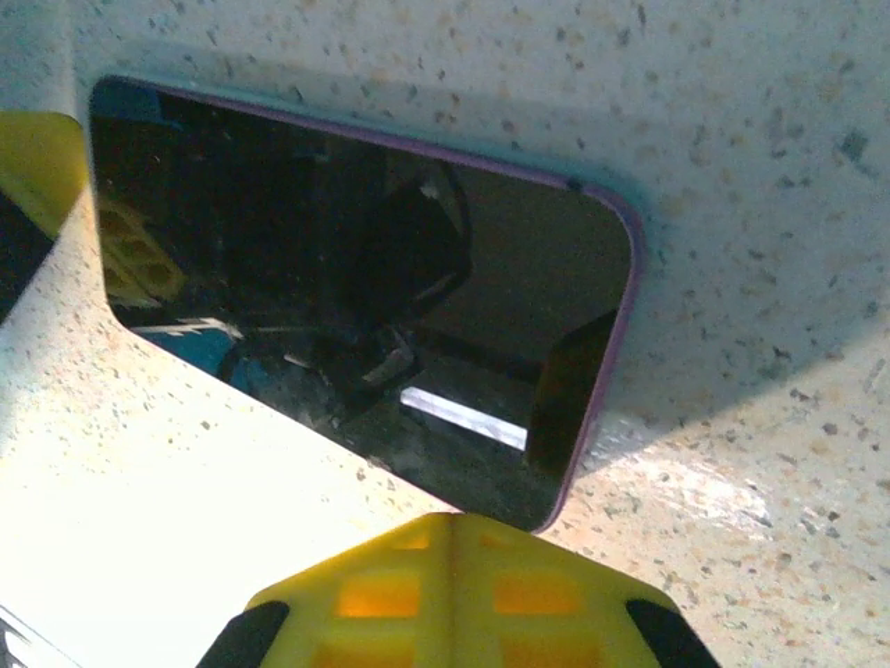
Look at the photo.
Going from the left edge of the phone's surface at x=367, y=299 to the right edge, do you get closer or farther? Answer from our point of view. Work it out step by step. Normal (right, down, forward): (-0.45, 0.33, -0.83)
Result: Closer.
